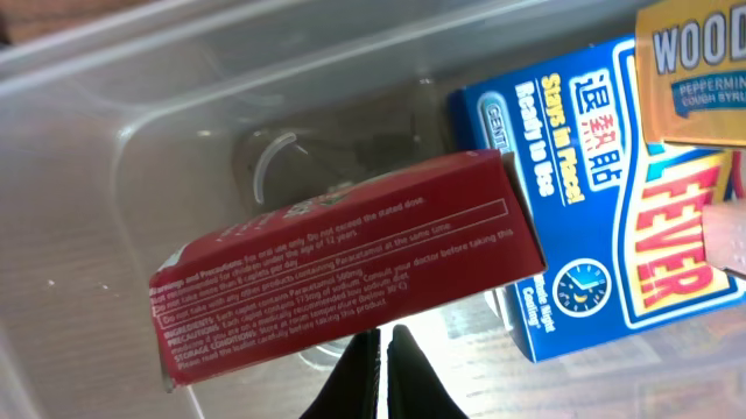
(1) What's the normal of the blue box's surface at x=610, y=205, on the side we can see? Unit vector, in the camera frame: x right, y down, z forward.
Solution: x=0.03, y=0.18, z=-0.98
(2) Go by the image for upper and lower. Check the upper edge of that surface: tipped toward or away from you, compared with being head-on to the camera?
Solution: Toward
